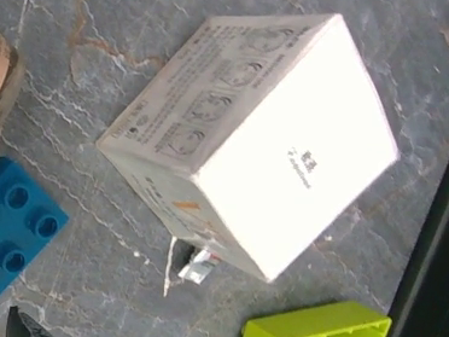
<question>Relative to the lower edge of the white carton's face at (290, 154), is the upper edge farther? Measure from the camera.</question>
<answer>No</answer>
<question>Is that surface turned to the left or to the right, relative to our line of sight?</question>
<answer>Right</answer>
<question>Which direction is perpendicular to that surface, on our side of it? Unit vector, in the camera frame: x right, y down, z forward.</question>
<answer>(0.68, 0.27, -0.68)</answer>
